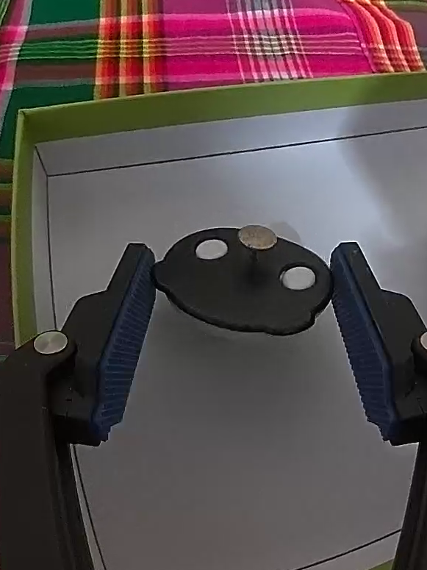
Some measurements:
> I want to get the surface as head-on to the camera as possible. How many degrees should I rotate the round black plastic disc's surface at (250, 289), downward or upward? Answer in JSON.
{"turn": "down", "degrees": 24}
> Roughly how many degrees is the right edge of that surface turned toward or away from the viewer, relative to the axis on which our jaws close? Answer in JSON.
{"direction": "none", "degrees": 0}
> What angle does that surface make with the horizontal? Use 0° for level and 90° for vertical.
9 deg
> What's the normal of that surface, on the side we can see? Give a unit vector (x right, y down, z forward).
x=-0.04, y=-0.42, z=-0.91
